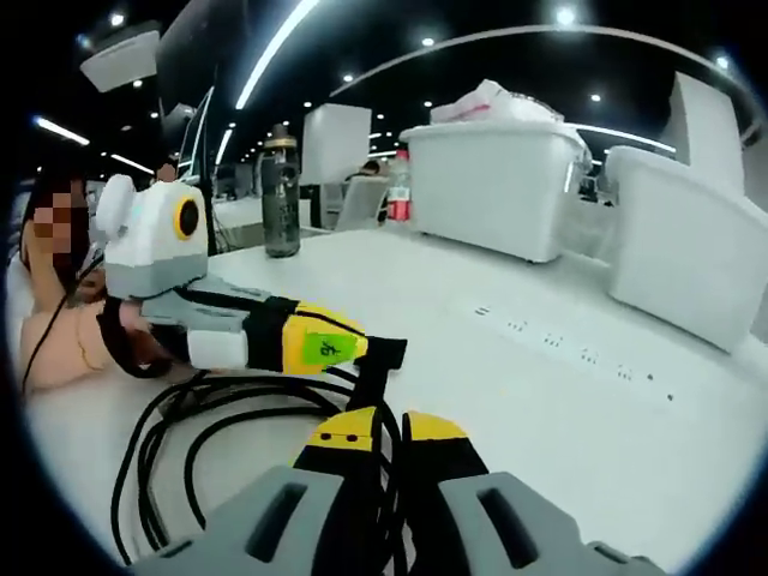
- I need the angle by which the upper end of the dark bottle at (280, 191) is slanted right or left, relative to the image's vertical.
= Left by 1 degree.
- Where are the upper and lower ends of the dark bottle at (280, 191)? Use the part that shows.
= (281, 125) and (284, 257)
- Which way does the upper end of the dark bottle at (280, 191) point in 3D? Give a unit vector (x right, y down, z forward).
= (0.00, -0.93, -0.36)
